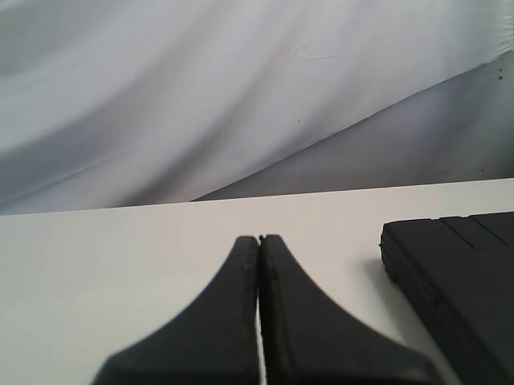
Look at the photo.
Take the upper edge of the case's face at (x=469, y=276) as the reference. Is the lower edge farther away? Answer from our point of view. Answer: Nope.
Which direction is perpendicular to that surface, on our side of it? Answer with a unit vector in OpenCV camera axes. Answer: x=-0.07, y=-0.92, z=-0.40
